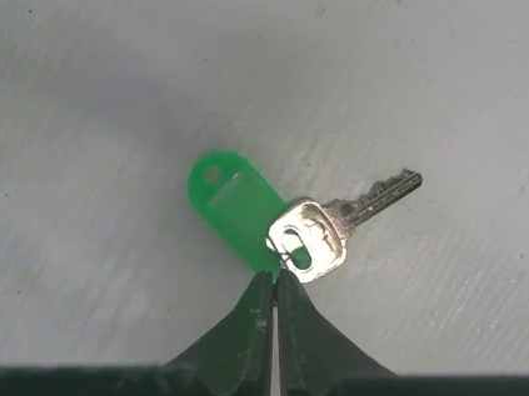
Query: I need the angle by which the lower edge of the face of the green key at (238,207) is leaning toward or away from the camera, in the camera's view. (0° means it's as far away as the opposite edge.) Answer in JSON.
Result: {"direction": "away", "degrees": 8}
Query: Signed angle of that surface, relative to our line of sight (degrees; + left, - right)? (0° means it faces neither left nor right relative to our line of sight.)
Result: 0
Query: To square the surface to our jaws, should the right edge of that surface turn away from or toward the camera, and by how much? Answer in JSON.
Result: {"turn": "toward", "degrees": 5}
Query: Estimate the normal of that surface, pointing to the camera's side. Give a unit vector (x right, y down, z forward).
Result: (0.05, 0.12, -0.99)
